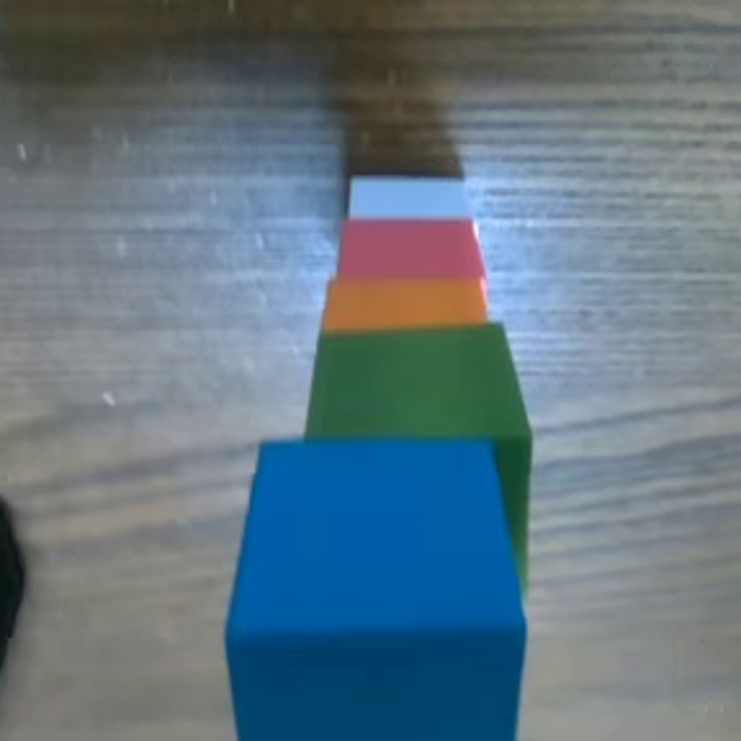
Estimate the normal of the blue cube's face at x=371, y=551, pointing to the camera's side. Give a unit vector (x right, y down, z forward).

x=-0.02, y=-0.83, z=-0.55

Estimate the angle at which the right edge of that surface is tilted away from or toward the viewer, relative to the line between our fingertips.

Toward the viewer by 1 degree

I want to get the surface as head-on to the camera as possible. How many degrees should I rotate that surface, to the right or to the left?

Turn it to the right by 2 degrees

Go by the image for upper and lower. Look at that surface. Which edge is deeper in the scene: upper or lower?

The upper edge

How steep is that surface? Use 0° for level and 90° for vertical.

88 degrees

